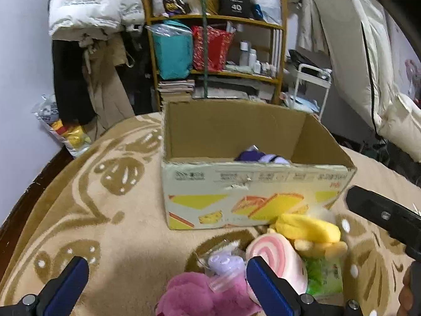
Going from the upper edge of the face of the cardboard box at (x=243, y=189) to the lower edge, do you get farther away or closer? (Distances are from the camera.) Farther away
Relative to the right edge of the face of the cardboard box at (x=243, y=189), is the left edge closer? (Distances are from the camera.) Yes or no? Yes
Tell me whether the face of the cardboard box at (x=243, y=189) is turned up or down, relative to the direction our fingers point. Down
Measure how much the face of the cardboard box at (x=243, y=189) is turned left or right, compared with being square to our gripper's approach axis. 0°
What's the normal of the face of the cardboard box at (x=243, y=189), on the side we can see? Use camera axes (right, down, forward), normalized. x=0.15, y=0.64, z=-0.75
